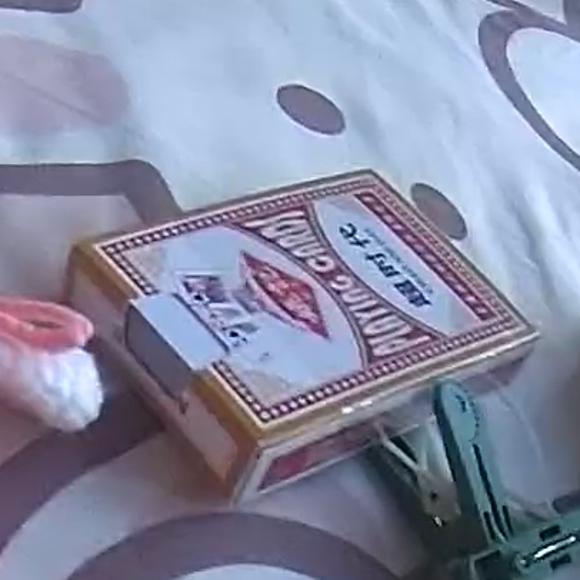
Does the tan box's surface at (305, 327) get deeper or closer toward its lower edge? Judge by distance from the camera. Closer
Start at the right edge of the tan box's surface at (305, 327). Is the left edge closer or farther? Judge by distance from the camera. Closer
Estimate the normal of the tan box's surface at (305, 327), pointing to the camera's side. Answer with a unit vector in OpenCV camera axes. x=0.31, y=-0.72, z=-0.63
